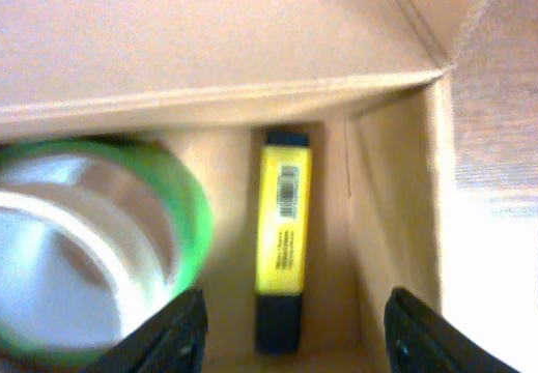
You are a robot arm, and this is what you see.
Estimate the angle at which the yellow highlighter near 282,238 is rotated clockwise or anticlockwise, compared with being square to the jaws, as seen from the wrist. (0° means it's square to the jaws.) 2 deg clockwise
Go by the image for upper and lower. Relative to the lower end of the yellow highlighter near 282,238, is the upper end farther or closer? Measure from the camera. closer
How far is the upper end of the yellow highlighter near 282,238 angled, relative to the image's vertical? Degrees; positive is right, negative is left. 3
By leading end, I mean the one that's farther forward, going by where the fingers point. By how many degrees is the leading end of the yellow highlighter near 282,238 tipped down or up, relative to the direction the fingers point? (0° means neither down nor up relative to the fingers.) 69 deg up
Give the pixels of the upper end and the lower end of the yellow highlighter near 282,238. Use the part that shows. 287,133 and 277,353
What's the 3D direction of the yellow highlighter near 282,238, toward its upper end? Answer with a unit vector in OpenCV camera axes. [0.04, -0.99, -0.10]
